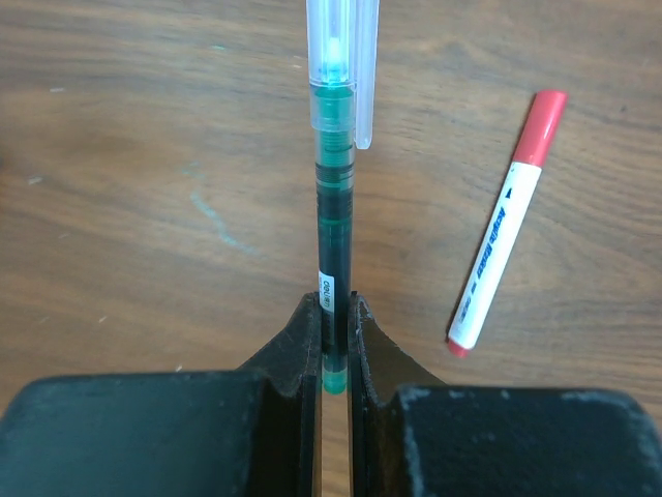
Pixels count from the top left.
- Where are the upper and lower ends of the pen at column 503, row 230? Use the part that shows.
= column 554, row 90 and column 456, row 355
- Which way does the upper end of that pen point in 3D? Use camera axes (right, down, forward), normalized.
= (0.25, -0.94, -0.24)
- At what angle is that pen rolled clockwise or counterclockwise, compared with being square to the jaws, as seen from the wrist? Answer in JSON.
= {"direction": "clockwise", "degrees": 18}
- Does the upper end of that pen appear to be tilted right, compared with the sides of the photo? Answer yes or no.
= Yes.
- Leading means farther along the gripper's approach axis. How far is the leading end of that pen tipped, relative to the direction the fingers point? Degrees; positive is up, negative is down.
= 54
